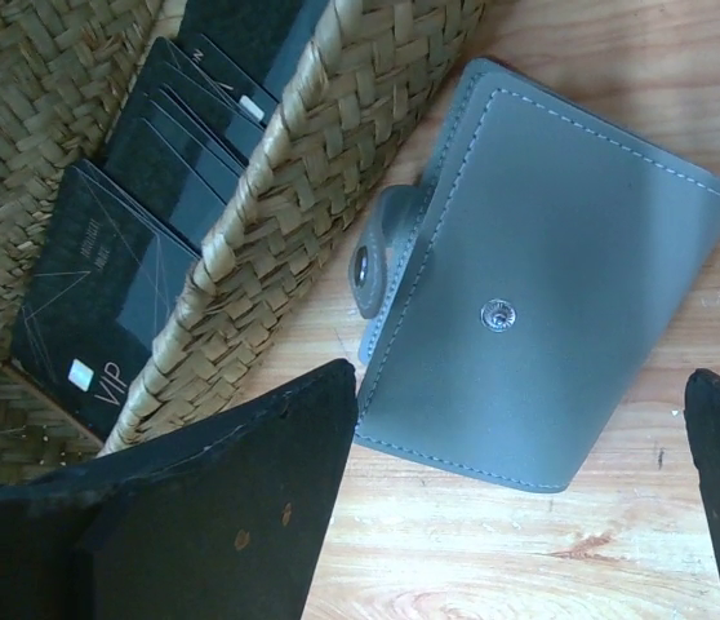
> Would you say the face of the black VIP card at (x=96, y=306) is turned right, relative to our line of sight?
no
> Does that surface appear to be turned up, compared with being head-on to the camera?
no
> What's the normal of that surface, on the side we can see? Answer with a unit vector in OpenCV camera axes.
(-0.49, 0.32, -0.81)
